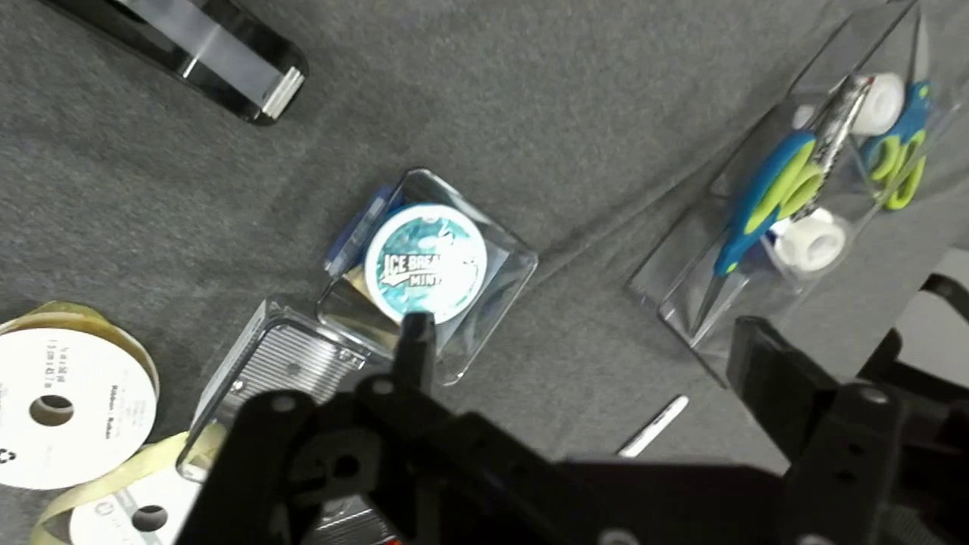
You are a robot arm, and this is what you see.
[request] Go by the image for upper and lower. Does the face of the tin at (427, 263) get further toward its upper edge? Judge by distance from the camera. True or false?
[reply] false
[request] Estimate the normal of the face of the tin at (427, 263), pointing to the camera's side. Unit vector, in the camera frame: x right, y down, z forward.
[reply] x=0.19, y=0.45, z=-0.87
